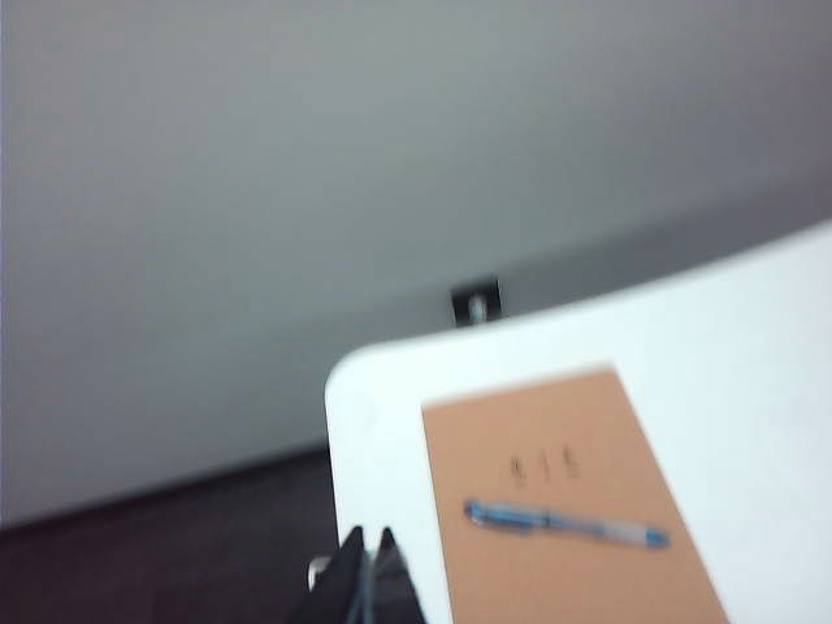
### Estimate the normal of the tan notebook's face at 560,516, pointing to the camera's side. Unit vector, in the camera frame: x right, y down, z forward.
[-0.19, -0.69, -0.70]

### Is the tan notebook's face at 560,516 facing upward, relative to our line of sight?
yes

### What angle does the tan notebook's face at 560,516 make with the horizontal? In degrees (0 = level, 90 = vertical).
0 degrees

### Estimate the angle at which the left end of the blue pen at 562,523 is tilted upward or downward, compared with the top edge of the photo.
upward by 8 degrees

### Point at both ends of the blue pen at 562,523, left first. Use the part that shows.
464,508 and 668,538

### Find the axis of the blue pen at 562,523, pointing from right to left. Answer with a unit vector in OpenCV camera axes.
[-0.96, -0.05, 0.28]

